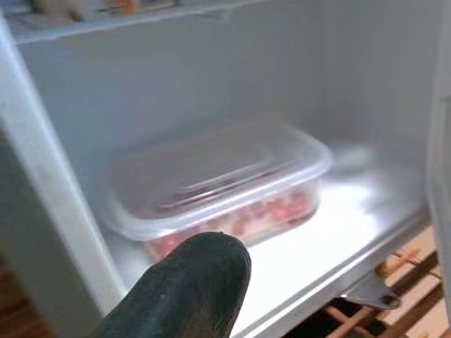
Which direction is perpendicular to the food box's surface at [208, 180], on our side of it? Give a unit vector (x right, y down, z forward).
x=-0.14, y=-0.86, z=-0.49
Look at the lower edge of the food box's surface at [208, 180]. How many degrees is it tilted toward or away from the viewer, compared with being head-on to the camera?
59 deg toward
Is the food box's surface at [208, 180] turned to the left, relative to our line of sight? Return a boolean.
true
